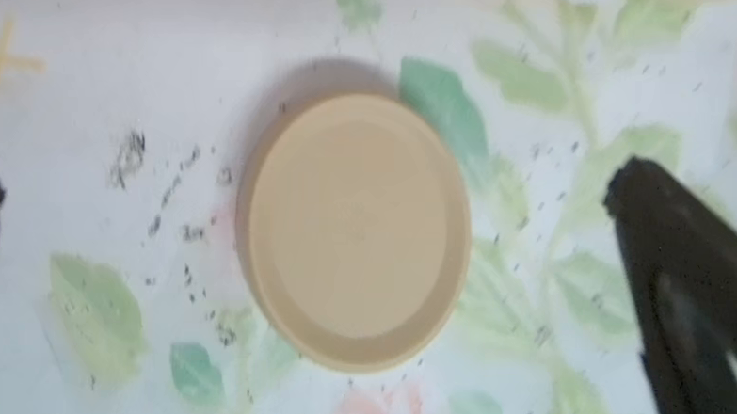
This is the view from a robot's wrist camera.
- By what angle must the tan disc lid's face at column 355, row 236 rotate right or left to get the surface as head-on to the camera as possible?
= turn it 13 degrees left
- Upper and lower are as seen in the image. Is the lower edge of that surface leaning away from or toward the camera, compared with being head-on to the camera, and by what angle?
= 6 degrees away
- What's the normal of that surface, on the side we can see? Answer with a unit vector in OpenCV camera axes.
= [0.25, 0.08, -0.97]
